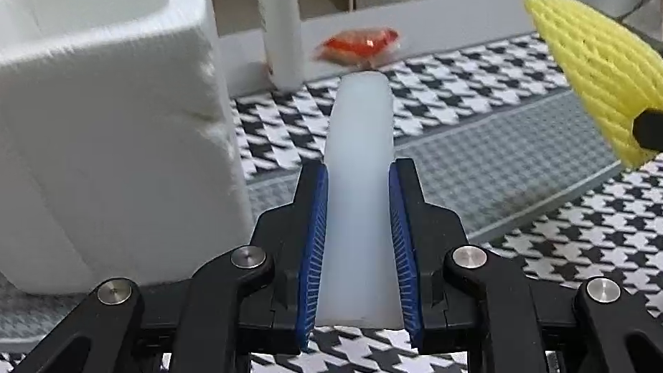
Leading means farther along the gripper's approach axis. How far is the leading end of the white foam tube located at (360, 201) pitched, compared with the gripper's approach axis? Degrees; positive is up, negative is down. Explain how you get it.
Ends: upper (364, 72); lower (356, 328)
Axis, lower to upper (right, down, forward): x=0.07, y=-0.84, z=0.54
Fingers: x=0.04, y=-0.53, z=0.85
Result: 25
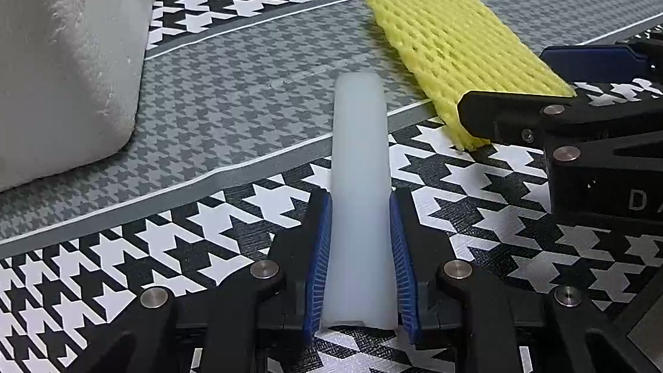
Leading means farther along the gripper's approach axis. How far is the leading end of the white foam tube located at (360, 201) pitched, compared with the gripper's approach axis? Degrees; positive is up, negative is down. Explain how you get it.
Ends: upper (360, 72); lower (359, 329)
Axis, lower to upper (right, down, forward): x=0.05, y=-0.87, z=0.49
Fingers: x=0.06, y=-0.47, z=0.88
Result: 32
